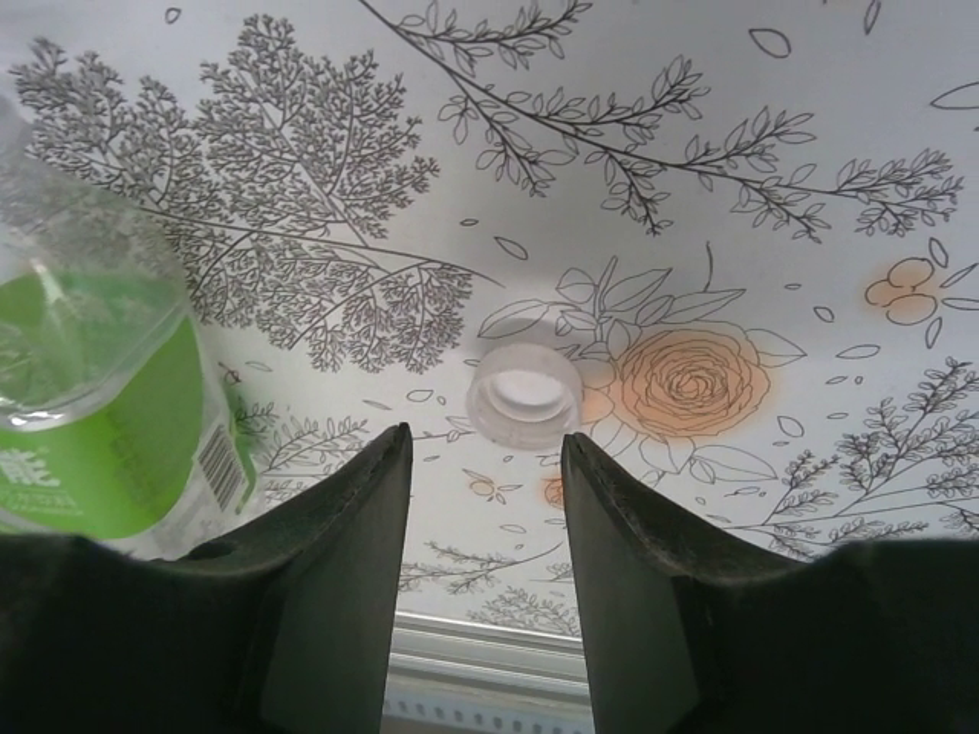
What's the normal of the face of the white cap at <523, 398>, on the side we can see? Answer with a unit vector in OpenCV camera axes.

x=-0.20, y=0.65, z=-0.73

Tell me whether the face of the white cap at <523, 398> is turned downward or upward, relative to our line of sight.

Down.

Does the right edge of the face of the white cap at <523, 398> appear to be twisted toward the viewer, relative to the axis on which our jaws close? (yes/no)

Yes.

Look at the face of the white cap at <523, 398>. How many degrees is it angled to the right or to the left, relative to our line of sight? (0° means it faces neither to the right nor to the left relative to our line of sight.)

Left by 13°.

